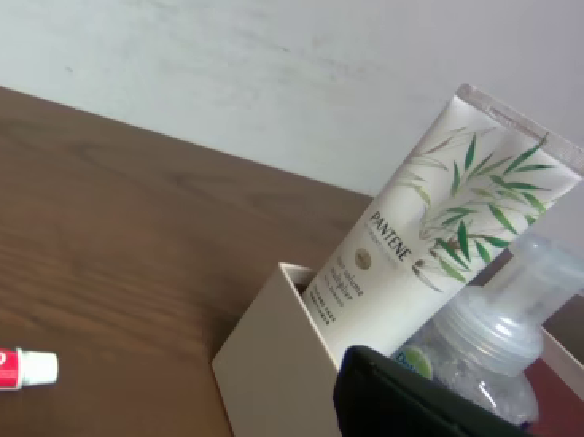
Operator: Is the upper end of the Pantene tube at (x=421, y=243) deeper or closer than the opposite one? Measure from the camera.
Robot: closer
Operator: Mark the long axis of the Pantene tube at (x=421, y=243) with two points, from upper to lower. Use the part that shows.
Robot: (x=534, y=116) and (x=324, y=351)
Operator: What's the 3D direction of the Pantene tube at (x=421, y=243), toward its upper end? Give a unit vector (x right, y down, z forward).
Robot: x=0.53, y=-0.79, z=-0.30
